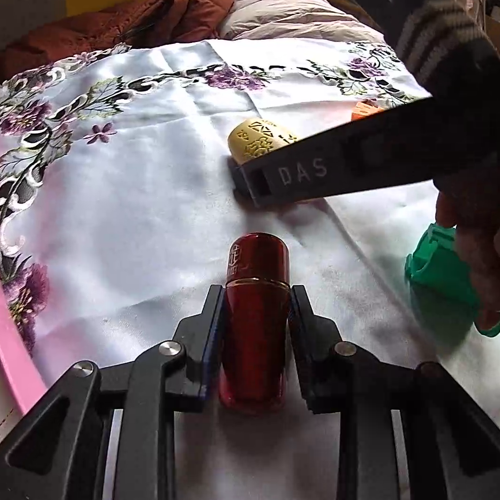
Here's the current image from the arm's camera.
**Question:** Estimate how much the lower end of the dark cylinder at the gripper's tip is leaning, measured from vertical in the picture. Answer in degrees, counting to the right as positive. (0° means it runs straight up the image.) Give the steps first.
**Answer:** Ends: lower (249,413); upper (262,233)
Result: -4

